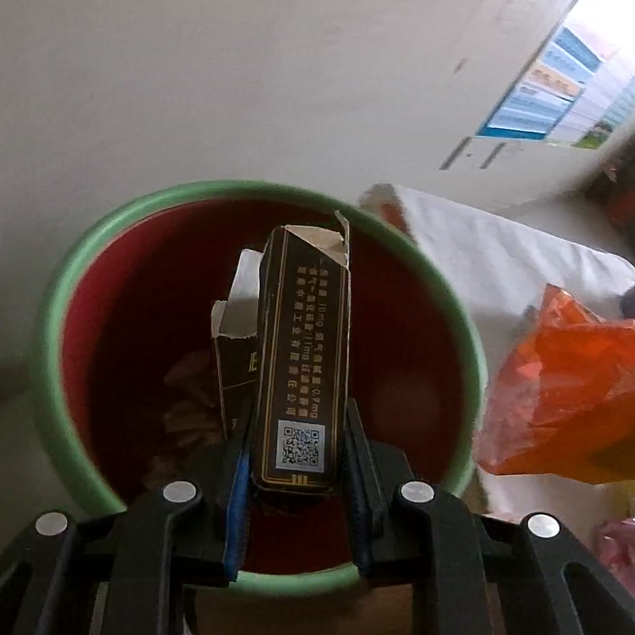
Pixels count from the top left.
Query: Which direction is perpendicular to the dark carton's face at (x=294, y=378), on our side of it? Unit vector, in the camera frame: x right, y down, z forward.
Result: (0.25, -0.43, -0.87)
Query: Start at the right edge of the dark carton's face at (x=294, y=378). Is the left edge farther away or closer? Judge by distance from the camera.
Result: closer
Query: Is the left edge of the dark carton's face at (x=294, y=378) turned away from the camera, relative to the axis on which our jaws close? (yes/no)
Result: no
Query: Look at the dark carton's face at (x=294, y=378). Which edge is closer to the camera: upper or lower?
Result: lower
